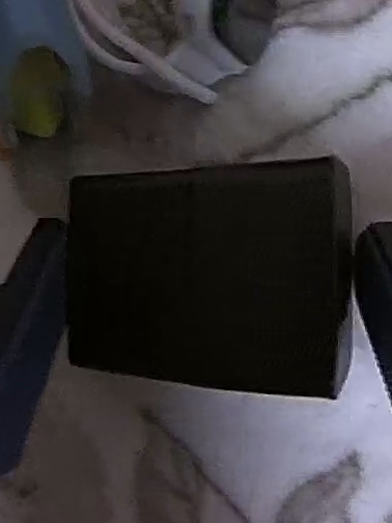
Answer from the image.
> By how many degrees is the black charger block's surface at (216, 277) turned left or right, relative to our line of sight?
17° left
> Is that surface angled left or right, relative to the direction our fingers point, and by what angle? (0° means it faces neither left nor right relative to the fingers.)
20° left
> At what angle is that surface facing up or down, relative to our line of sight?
7° down
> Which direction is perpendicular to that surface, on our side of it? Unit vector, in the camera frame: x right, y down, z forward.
(-0.33, 0.10, -0.94)
